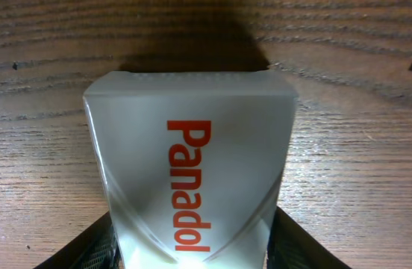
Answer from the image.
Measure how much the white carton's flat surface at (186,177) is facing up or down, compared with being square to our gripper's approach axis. 1 degree down
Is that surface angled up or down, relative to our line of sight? Down
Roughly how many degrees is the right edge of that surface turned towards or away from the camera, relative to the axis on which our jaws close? 2 degrees towards the camera
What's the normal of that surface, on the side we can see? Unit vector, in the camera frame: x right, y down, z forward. (0.04, 0.43, -0.90)
